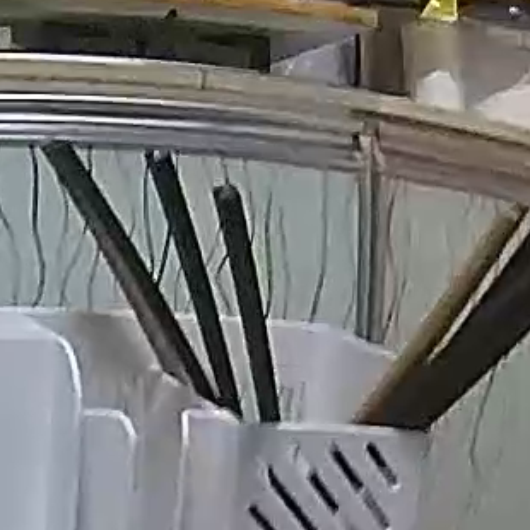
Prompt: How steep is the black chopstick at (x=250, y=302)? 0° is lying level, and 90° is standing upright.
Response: 51 degrees

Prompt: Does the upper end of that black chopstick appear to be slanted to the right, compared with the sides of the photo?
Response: No

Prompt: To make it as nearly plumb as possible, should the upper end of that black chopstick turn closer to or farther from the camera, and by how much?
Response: Turn it 38 degrees farther from the camera

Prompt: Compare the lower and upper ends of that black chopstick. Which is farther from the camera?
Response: The lower end

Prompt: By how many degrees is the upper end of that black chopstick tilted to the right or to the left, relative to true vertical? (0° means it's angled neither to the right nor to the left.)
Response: 13 degrees to the left

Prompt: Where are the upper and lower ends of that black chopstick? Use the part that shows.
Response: (x=224, y=183) and (x=270, y=423)

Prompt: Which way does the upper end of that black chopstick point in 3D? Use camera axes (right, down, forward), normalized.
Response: (-0.10, -0.75, -0.66)

